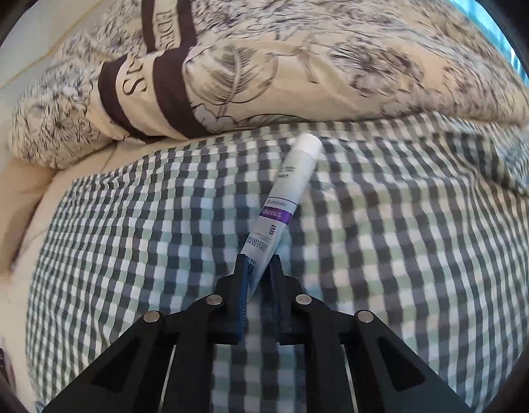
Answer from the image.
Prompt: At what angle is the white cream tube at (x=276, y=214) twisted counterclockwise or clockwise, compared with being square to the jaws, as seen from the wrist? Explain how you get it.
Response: Ends: upper (x=309, y=133); lower (x=241, y=294)
Axis, lower to upper (right, down, forward): (0.40, -0.89, 0.22)
Fingers: (-0.05, -0.25, 0.97)
Result: 26 degrees clockwise.

